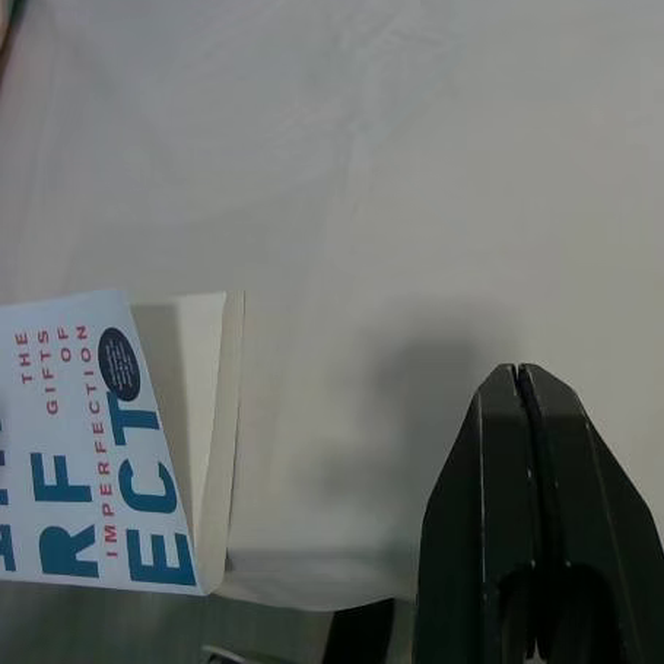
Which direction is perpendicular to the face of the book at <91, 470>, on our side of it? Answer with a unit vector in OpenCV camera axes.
x=-0.54, y=0.11, z=-0.83

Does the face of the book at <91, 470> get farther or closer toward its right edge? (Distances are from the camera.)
Closer

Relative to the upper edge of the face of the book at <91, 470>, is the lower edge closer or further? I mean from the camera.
Further

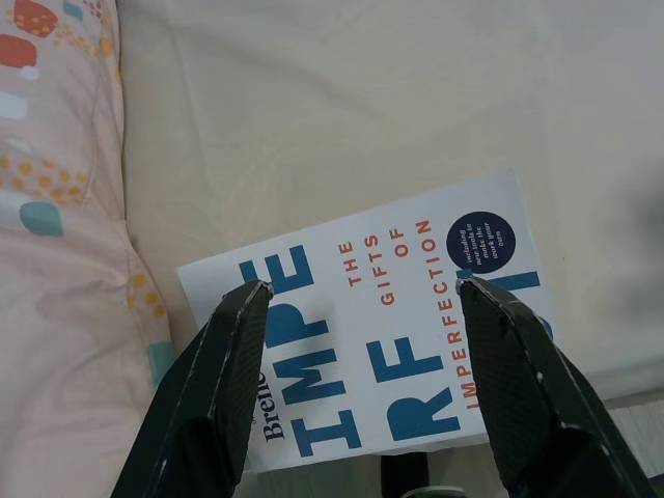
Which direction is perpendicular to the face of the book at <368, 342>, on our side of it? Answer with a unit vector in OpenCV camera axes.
x=-0.20, y=0.10, z=-0.97

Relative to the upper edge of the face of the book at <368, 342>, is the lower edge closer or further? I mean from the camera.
Further

